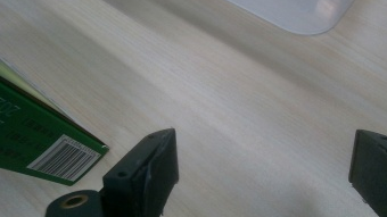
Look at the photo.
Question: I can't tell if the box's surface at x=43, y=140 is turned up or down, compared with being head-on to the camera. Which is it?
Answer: down

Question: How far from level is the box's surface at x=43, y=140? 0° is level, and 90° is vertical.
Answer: 88 degrees

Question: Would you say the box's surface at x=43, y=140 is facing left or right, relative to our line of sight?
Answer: right

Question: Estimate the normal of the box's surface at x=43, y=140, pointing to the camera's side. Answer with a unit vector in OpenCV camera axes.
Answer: x=0.71, y=0.54, z=-0.46

